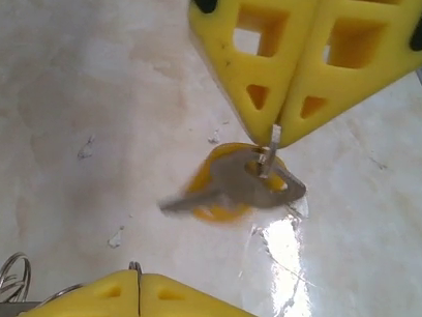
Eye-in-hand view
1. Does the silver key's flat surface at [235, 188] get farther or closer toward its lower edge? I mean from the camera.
Closer
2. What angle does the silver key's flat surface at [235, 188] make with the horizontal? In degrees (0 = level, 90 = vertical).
1 degree
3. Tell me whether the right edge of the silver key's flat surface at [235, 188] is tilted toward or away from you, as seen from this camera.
Away
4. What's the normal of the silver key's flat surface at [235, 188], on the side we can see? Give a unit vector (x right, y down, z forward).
(0.23, -0.52, -0.83)
